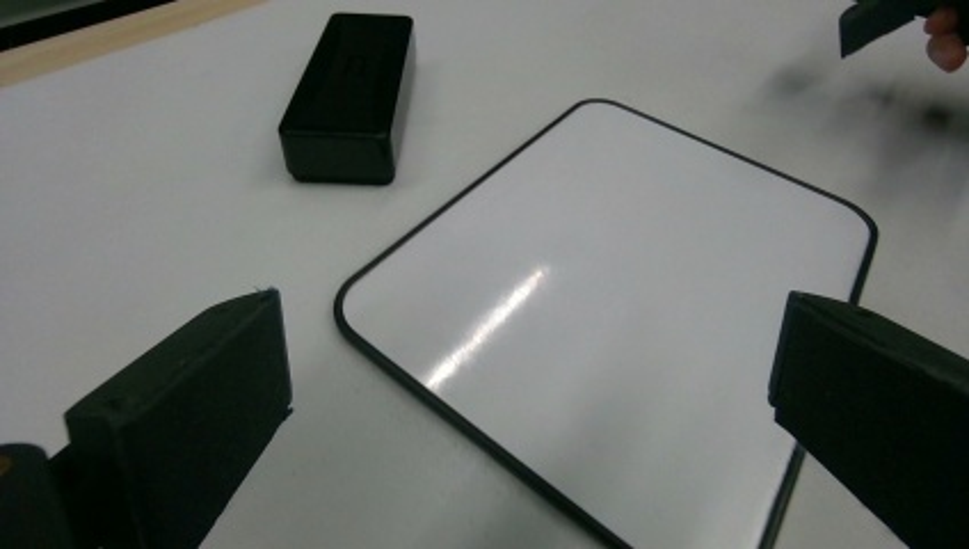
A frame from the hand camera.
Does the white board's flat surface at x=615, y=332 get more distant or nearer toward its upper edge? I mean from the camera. more distant
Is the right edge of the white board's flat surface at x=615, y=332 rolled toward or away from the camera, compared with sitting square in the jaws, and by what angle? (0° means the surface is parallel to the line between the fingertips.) 3° away
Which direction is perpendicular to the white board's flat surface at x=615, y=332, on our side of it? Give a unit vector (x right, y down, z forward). x=0.04, y=-0.64, z=-0.77
